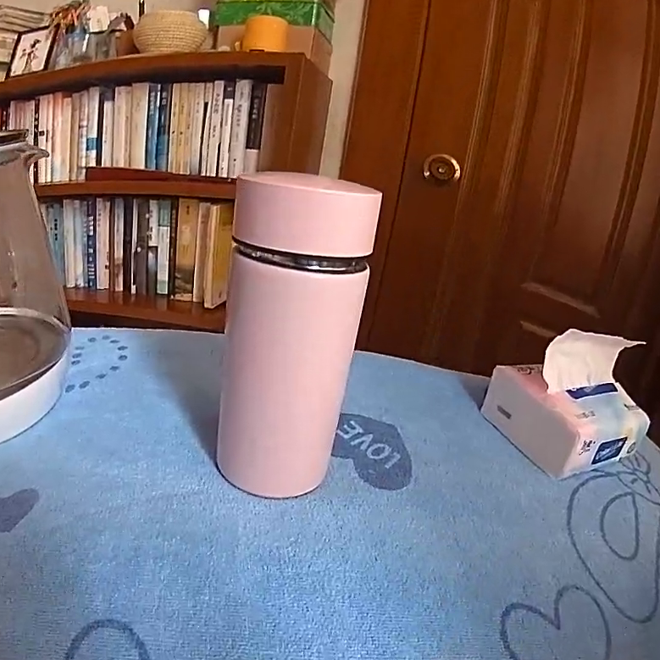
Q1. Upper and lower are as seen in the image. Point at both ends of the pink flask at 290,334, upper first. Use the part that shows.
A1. 308,174 and 271,497

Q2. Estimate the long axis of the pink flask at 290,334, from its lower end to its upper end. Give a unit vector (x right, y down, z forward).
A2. (0.15, -0.92, -0.37)

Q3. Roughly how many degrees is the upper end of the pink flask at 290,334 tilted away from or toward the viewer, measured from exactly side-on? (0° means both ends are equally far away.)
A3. Toward by 25 degrees

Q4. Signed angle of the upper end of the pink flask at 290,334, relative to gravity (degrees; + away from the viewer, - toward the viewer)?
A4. 0

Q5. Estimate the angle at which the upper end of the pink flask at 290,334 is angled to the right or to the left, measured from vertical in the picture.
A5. Right by 6 degrees

